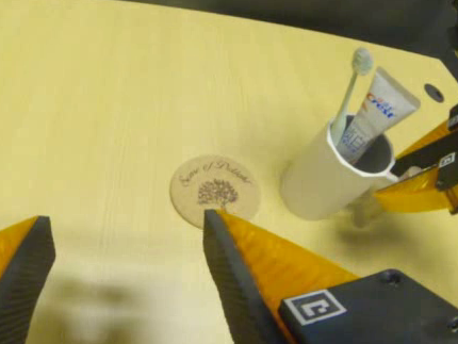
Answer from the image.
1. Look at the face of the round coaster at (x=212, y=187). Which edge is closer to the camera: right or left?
Left.
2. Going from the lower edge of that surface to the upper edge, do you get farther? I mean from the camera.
Yep.
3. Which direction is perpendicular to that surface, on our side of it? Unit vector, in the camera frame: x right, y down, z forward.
(0.32, -0.49, -0.81)
